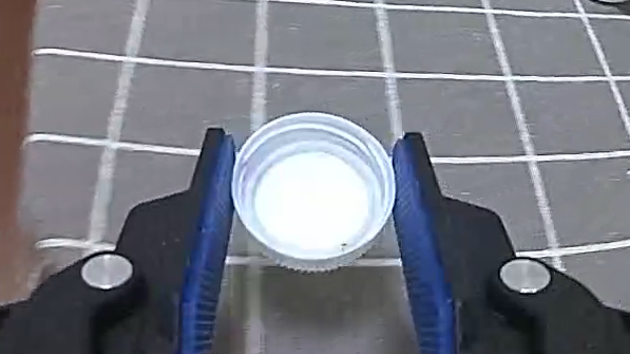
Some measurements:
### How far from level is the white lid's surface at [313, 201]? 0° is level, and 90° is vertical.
21 degrees

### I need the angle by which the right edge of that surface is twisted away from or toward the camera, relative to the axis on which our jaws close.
10 degrees toward the camera

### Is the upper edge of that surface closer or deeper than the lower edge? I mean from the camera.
deeper

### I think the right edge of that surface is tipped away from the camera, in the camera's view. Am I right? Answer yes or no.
no

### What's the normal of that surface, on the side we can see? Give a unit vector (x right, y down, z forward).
x=-0.16, y=-0.31, z=-0.94

